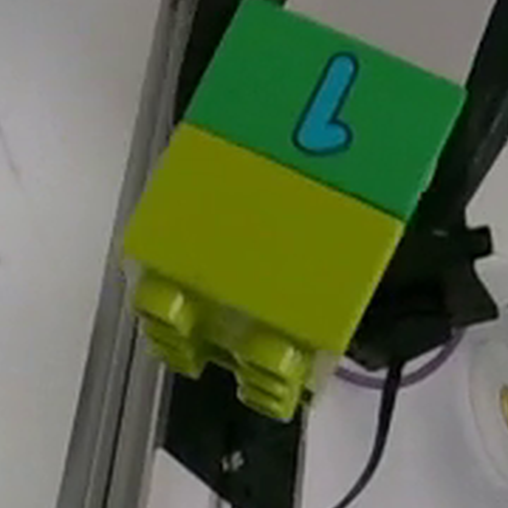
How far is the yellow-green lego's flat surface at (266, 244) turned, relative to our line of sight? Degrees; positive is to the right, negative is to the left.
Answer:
1
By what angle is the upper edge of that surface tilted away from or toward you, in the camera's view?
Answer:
away by 16 degrees
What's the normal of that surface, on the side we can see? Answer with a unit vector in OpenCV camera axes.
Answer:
(0.00, -0.28, -0.96)
